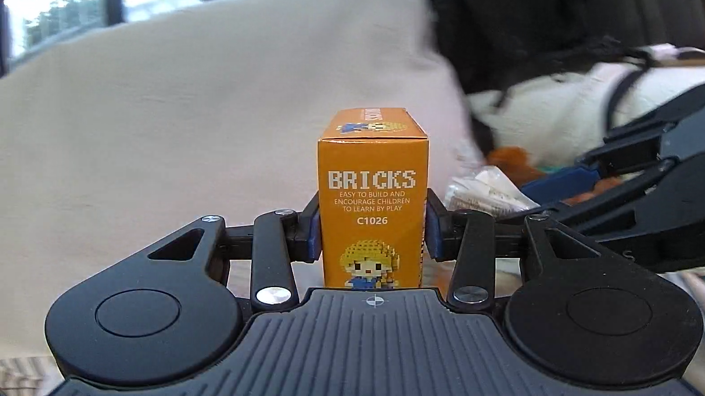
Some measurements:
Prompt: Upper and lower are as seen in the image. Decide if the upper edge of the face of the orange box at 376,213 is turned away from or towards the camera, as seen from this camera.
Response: towards the camera

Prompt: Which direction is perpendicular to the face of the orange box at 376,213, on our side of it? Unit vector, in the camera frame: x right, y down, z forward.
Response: (-0.05, 0.36, -0.93)

